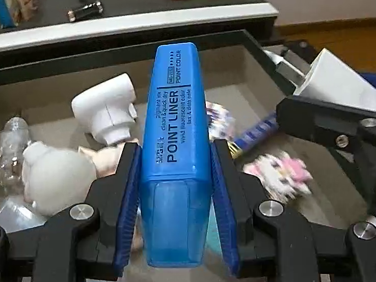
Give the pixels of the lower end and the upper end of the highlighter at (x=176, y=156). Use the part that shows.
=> (x=176, y=268) and (x=176, y=43)
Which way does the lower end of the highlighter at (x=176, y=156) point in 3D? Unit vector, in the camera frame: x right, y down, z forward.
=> x=0.02, y=0.85, z=-0.52
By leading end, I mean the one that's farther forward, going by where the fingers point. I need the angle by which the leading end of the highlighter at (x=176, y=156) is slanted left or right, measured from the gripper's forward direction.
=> 1° right
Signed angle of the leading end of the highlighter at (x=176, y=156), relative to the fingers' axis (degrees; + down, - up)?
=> -30
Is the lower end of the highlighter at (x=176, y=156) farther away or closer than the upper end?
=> closer
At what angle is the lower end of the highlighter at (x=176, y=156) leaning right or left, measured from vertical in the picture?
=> 0°
